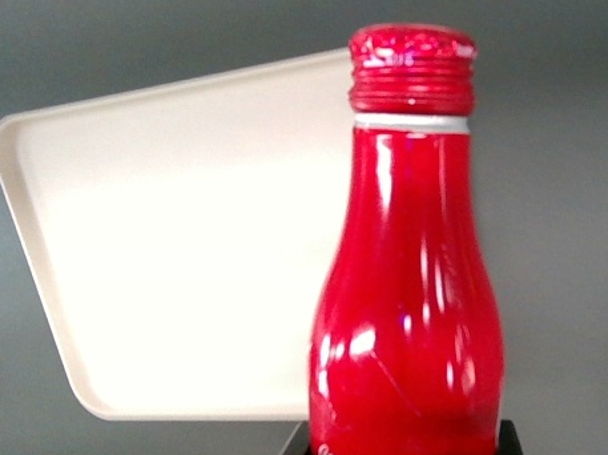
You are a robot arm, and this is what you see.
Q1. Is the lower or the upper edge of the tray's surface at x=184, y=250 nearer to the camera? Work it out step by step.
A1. Normal (right, down, forward): x=-0.45, y=0.16, z=-0.88
Result: upper

